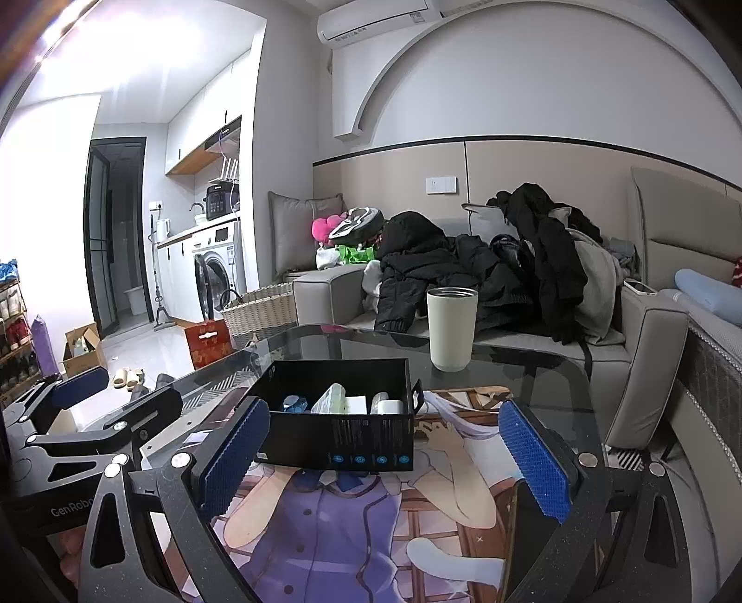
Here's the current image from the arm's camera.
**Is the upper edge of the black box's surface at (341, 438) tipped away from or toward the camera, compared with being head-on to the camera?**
Toward the camera

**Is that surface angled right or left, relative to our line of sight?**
Left

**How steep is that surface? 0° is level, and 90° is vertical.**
89 deg

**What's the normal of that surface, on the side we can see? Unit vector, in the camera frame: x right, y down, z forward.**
(-0.07, 0.23, -0.97)

